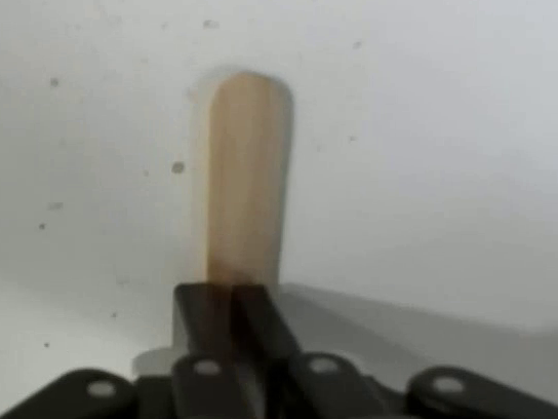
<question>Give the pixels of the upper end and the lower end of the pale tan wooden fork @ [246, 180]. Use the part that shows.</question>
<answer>[252, 72] and [241, 285]</answer>
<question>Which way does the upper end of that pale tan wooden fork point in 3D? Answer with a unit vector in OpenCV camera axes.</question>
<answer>[0.06, -0.93, -0.36]</answer>
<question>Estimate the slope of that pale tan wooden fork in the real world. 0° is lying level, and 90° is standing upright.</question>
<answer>2 degrees</answer>
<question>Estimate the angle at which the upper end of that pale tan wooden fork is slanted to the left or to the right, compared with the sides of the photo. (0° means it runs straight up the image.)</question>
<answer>3 degrees right</answer>
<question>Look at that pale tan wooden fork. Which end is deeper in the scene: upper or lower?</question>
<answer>Lower</answer>
